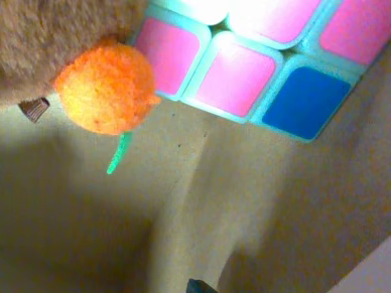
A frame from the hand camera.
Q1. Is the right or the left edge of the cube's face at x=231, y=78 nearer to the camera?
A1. Left

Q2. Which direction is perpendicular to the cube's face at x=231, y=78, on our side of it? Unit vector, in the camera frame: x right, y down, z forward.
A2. x=0.20, y=0.39, z=-0.90

